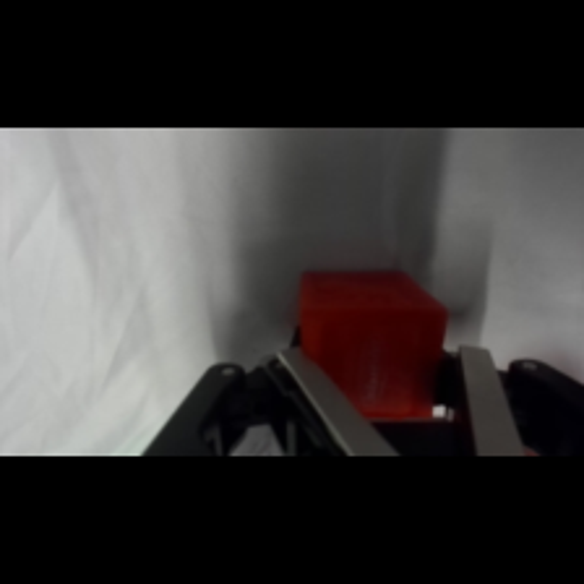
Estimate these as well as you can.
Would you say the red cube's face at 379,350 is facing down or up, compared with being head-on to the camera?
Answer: Down.
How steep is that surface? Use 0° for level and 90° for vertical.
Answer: 5 deg.
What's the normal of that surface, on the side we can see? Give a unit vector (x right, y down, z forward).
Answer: [0.02, 0.23, -0.97]
